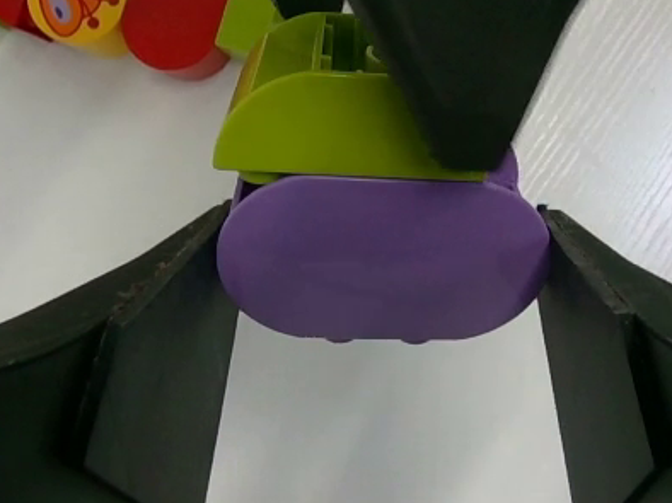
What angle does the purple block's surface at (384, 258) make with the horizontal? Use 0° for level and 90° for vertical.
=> 33 degrees
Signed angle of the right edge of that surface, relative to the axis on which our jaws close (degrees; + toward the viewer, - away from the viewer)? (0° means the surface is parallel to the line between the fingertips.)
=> -5
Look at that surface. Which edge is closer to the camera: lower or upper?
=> the upper edge
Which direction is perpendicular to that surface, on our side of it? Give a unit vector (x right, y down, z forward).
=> x=-0.01, y=0.62, z=-0.79
